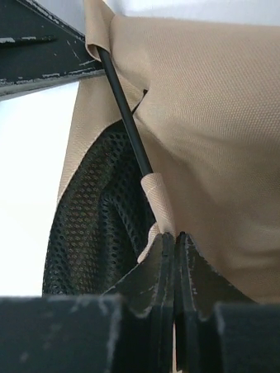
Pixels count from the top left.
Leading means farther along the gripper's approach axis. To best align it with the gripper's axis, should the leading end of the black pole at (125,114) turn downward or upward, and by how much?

Turn it downward by 15°

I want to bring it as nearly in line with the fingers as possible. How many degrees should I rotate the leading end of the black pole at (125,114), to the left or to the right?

Turn it to the right by 21°

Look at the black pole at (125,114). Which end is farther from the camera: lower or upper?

The upper end

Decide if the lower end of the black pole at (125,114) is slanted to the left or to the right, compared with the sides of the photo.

To the right

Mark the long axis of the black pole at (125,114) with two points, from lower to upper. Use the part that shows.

(148,174) and (101,46)

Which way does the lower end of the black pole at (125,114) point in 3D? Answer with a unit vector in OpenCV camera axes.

[0.29, 0.83, -0.47]

